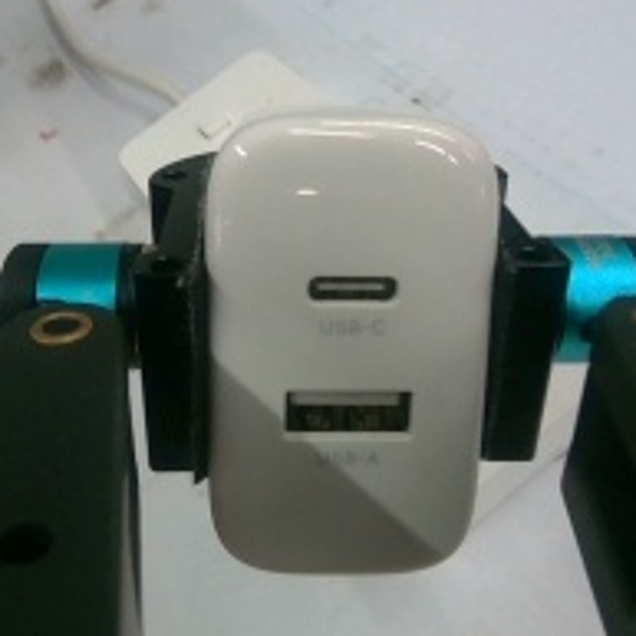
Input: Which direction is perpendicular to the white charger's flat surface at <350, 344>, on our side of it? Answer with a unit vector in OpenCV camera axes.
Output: (0.03, 0.27, -0.96)
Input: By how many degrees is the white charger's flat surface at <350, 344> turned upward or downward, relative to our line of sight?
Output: 18° downward
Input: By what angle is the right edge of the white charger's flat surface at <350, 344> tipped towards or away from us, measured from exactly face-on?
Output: 4° away from us
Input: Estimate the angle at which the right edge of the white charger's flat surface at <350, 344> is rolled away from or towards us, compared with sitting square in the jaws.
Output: 3° towards us
